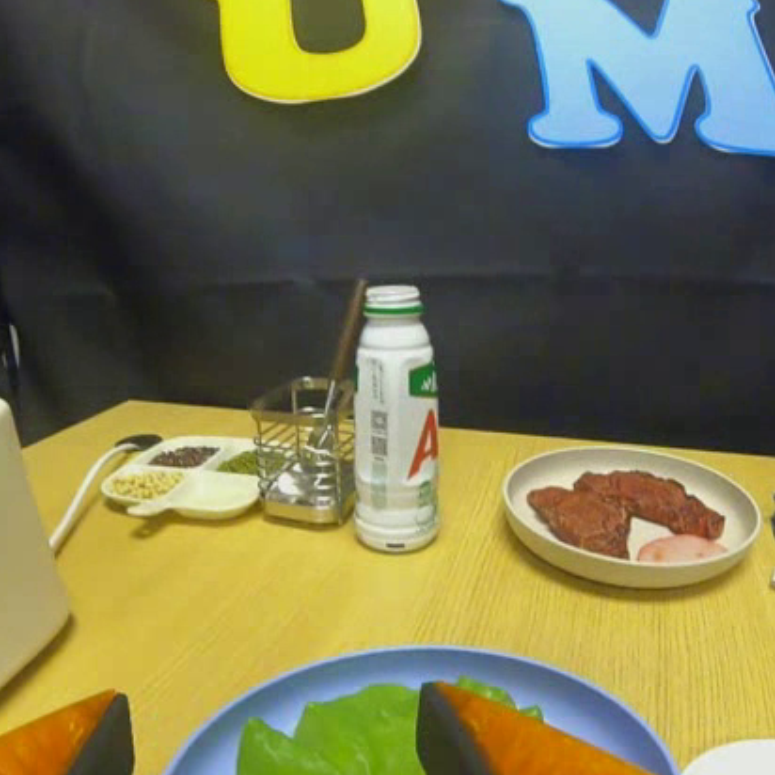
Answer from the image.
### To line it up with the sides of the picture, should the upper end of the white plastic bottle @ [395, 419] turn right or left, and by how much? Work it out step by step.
Ends: upper [395, 284]; lower [390, 553]
Result: Turn it left by 1 degree.

